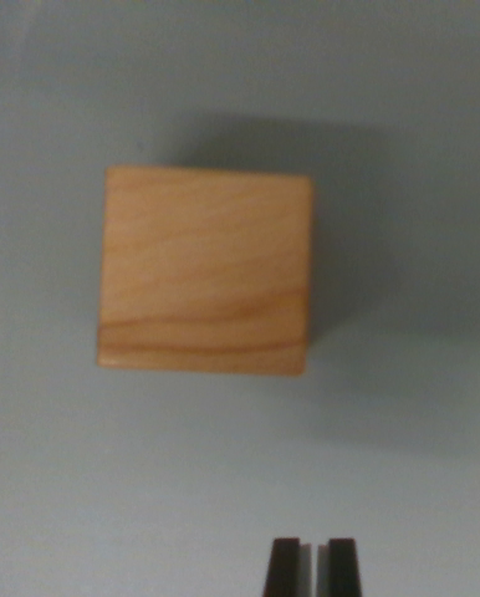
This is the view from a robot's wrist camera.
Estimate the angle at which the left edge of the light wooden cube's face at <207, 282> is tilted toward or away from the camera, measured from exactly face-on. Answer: Away by 6 degrees.
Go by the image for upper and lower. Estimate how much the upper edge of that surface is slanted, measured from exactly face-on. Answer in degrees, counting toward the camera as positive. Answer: -1
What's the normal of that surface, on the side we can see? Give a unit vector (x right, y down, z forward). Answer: (-0.06, 0.00, -1.00)
